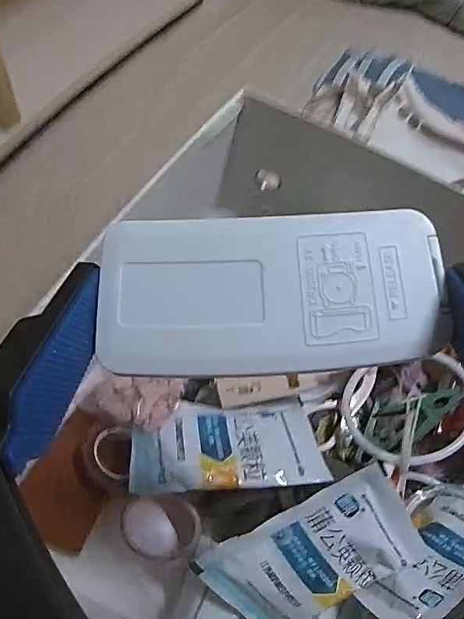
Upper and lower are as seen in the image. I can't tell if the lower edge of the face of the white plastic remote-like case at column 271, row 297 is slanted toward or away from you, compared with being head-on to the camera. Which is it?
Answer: Toward
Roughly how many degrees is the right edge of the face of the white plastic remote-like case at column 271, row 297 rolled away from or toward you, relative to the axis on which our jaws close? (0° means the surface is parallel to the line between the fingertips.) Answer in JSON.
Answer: {"direction": "toward", "degrees": 1}
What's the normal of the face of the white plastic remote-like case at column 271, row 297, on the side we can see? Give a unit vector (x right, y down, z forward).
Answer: (-0.07, -0.19, -0.98)
